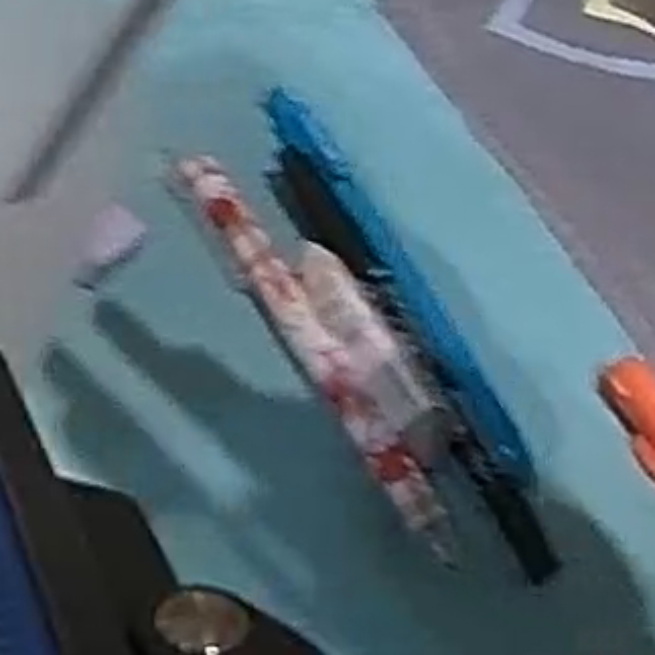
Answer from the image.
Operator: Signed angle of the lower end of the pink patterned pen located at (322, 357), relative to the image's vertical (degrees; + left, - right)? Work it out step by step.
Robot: Ends: lower (455, 562); upper (179, 155)
Result: -34
